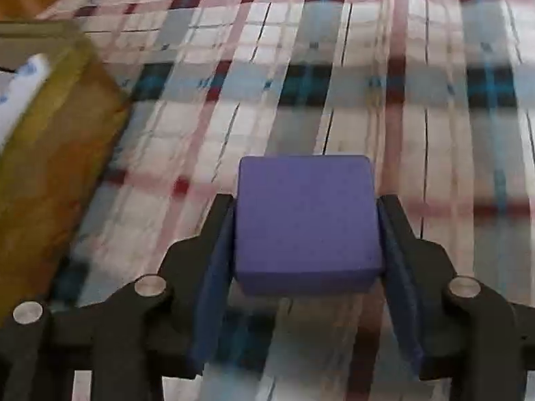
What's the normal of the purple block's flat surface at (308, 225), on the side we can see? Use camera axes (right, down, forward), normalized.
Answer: (-0.06, -0.49, -0.87)
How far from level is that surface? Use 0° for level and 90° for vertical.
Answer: 14°
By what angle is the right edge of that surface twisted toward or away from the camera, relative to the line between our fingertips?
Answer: 0°
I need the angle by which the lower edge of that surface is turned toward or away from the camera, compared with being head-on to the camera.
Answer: 26° toward the camera
